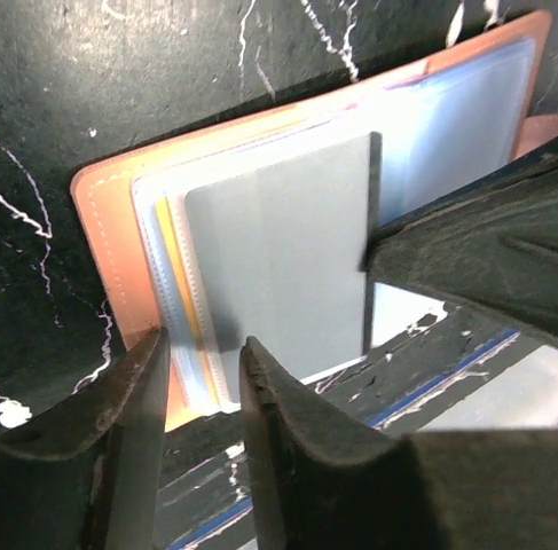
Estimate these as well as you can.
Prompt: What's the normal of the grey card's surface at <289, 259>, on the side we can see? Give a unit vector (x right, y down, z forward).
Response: [0.51, 0.53, -0.68]

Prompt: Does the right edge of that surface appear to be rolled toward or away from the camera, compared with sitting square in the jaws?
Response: away

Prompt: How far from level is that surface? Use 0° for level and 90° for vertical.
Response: 7°

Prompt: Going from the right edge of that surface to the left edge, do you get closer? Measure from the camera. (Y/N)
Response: Y

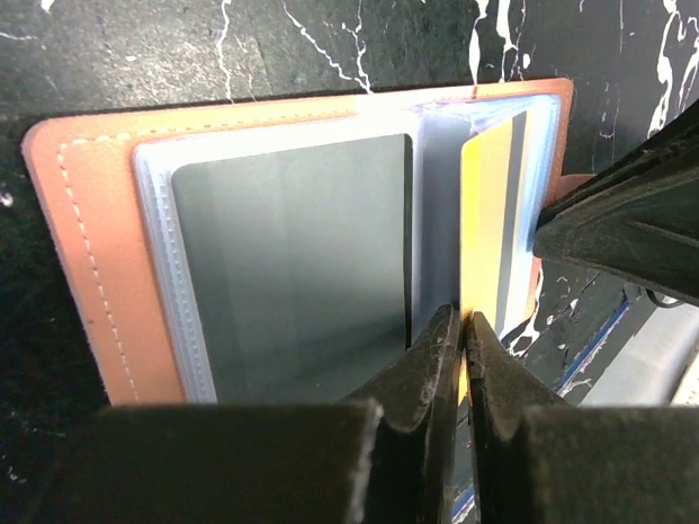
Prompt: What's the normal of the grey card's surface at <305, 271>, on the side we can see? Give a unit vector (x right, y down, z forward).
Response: [0.61, 0.37, -0.70]

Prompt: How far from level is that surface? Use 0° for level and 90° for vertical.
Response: 0°

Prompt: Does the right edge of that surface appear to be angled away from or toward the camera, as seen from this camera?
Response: away

